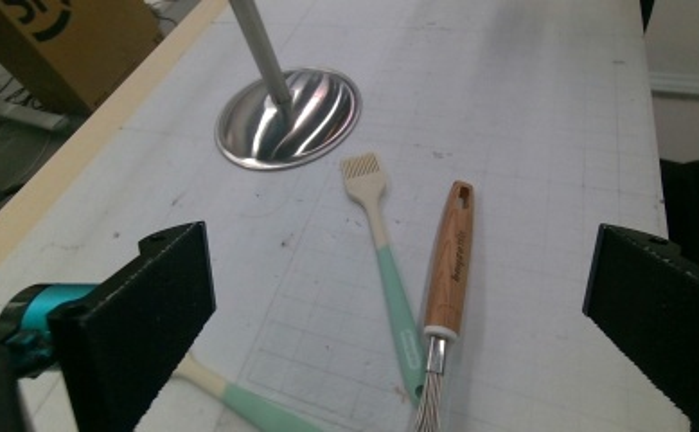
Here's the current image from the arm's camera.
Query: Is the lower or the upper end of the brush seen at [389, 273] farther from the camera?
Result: upper
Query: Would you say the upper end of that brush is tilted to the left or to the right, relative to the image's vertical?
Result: left
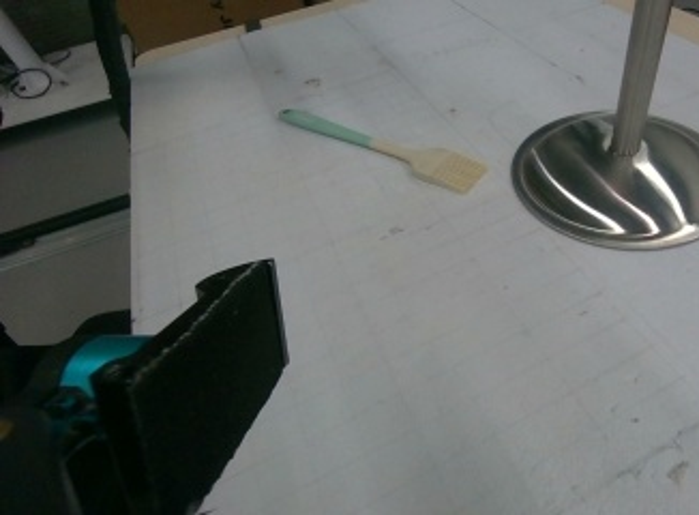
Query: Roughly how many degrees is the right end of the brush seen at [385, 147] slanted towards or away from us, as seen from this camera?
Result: towards by 41°
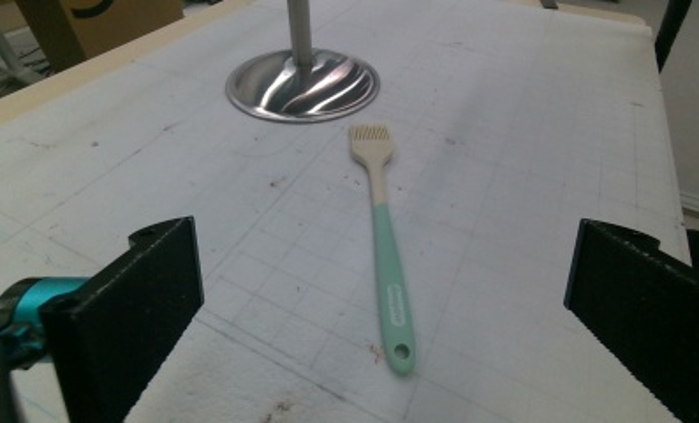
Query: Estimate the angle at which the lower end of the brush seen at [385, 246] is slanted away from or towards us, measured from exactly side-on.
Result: towards by 44°
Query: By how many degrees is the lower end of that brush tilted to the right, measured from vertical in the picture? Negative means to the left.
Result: 8
